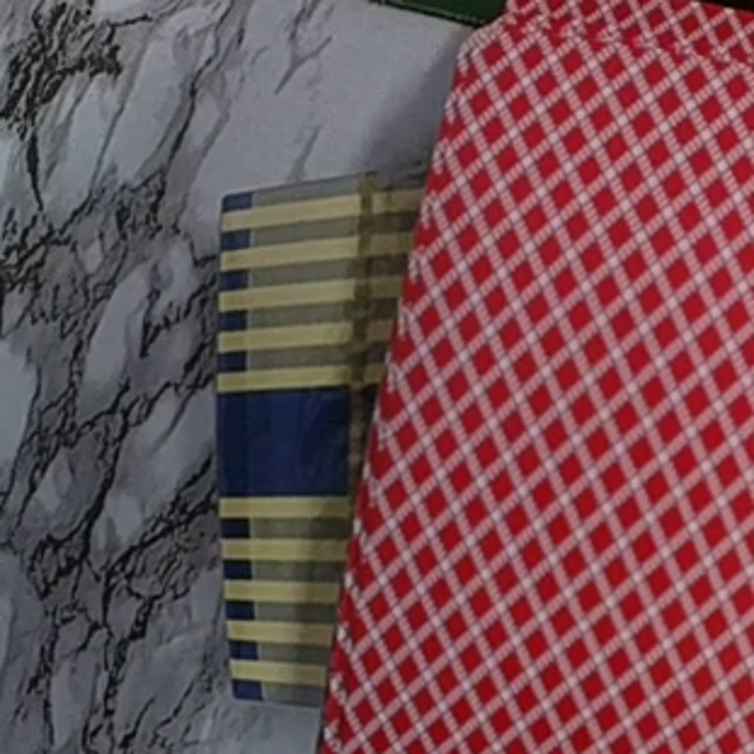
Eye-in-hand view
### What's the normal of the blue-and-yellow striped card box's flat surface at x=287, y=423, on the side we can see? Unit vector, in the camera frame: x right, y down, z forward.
(-0.36, -0.07, -0.93)

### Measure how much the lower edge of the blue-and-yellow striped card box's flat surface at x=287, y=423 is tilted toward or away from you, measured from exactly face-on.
1° toward

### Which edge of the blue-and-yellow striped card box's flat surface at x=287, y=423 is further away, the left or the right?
left

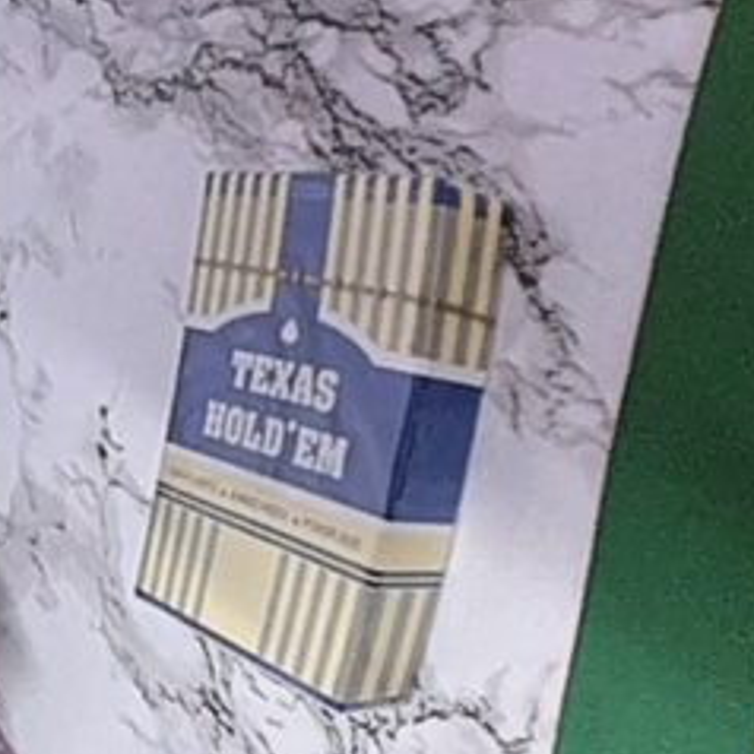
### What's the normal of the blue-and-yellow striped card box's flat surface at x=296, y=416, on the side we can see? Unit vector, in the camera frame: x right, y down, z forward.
(-0.65, -0.11, -0.75)

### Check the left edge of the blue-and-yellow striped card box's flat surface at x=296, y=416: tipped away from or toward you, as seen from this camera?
away

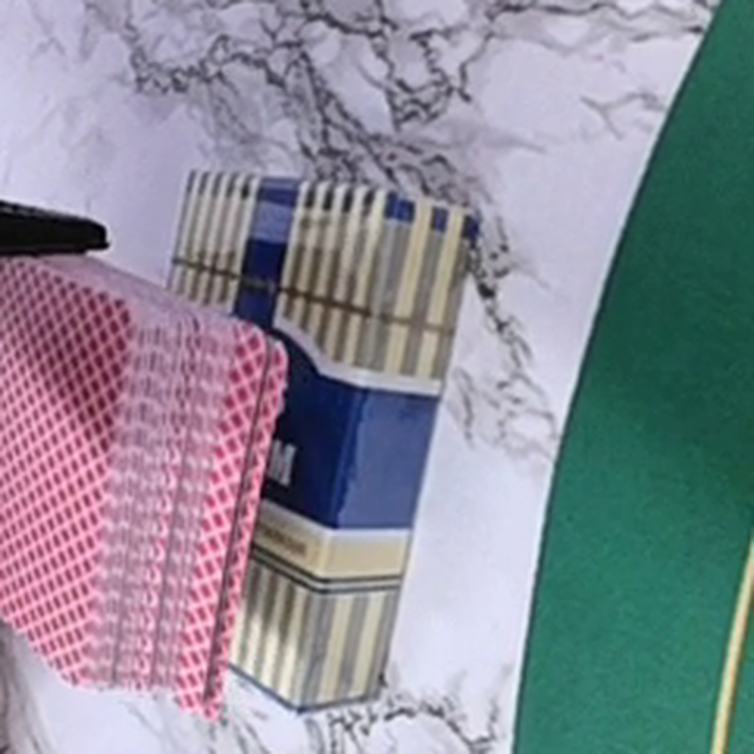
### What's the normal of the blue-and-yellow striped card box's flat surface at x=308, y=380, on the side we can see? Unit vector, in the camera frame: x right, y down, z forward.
(-0.72, -0.09, -0.69)

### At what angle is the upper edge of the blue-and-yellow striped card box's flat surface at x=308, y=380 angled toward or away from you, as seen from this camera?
8° away

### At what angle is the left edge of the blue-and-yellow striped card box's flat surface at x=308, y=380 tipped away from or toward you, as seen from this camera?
50° away

